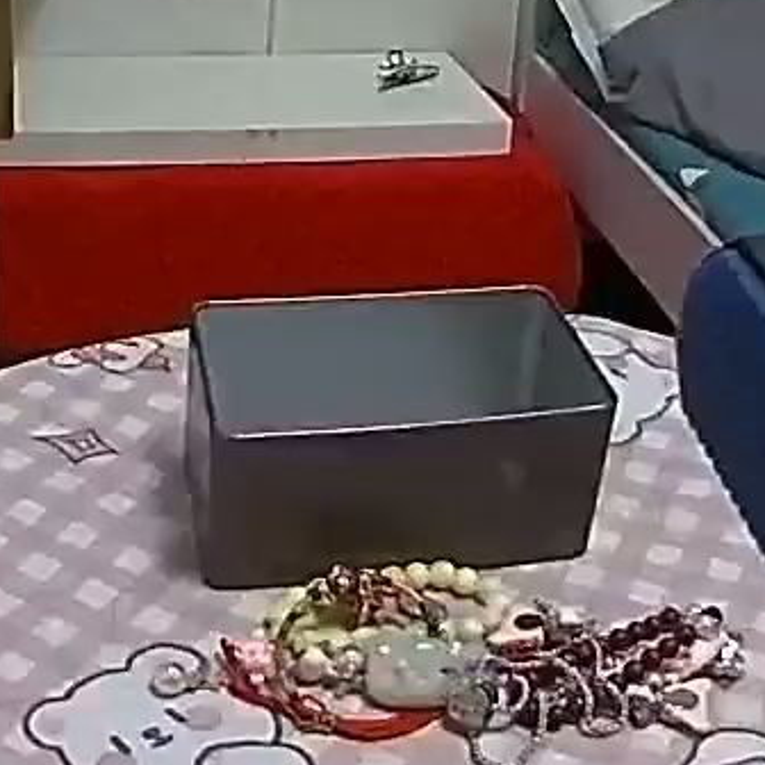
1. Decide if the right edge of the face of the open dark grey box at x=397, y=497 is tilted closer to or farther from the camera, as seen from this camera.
farther from the camera
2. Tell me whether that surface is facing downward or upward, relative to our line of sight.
downward
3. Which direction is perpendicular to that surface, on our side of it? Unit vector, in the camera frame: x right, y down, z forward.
[0.22, 0.50, -0.84]
